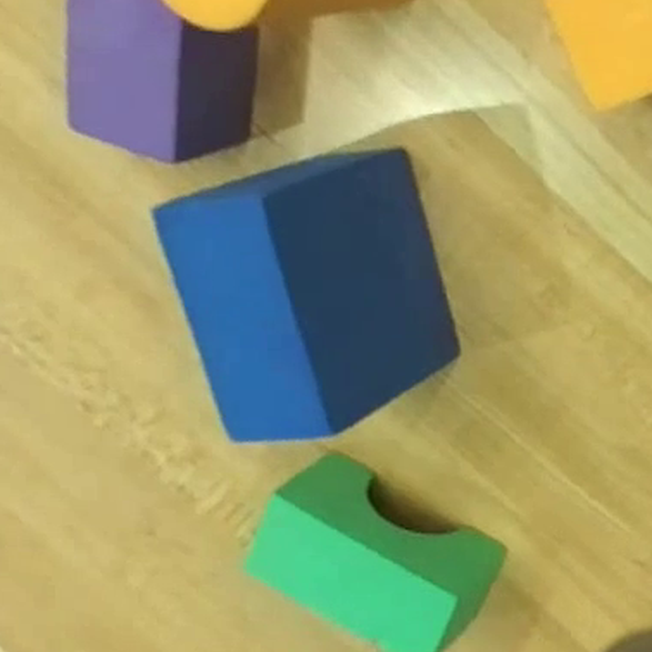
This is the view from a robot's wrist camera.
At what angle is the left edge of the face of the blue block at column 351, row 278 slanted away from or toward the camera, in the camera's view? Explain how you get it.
Normal (right, down, forward): x=0.79, y=-0.08, z=-0.60
Result: toward the camera by 54°

